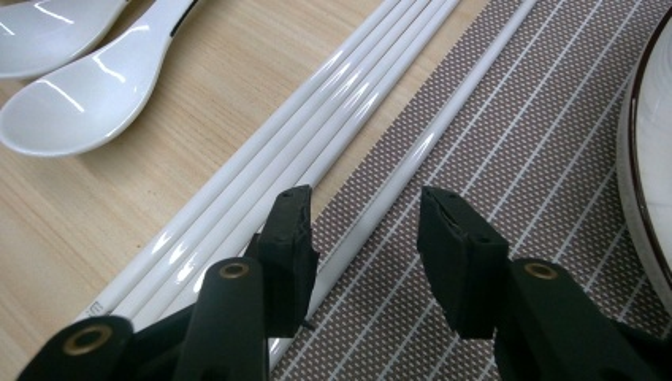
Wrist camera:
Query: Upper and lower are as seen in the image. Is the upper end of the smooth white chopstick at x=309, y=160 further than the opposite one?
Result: yes
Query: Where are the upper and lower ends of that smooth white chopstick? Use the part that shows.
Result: x=456, y=0 and x=164, y=318
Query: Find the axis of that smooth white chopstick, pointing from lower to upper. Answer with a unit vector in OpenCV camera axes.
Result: x=0.65, y=-0.74, z=0.17
